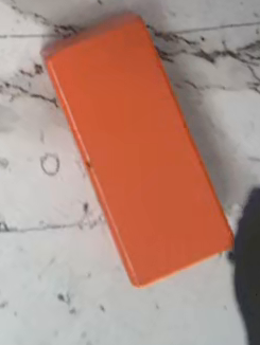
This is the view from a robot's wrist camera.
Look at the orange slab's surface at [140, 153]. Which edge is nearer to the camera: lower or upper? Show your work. Normal (right, down, forward): (0.18, 0.26, -0.95)
Result: Upper
